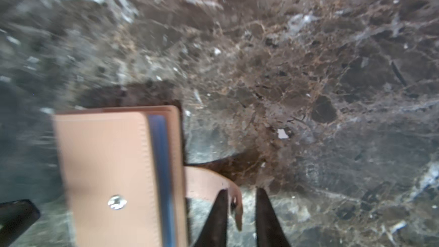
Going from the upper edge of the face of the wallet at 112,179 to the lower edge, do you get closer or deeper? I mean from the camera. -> Deeper.
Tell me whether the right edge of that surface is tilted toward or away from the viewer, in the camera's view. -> Toward.
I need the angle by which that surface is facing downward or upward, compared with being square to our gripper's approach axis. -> Up by 19°.
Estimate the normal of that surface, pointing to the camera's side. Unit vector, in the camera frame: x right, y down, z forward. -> [-0.25, 0.25, -0.93]
